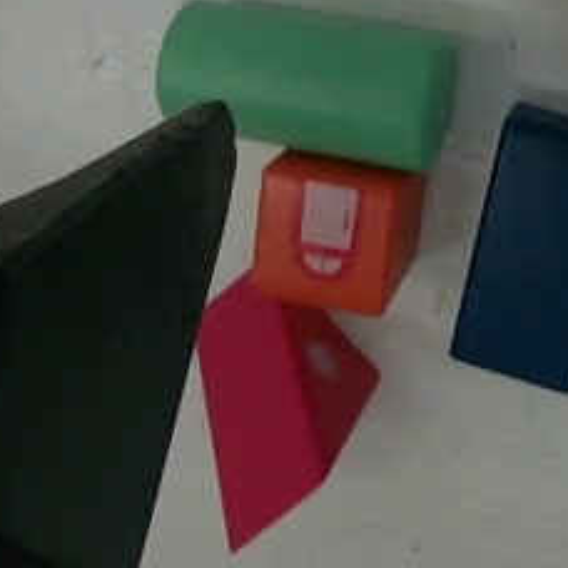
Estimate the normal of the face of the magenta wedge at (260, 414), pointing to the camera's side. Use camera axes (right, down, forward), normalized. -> (-0.71, -0.24, -0.66)
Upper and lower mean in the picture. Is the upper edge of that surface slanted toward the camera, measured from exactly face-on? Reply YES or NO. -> NO
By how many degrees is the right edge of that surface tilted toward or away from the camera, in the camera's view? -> 47 degrees toward
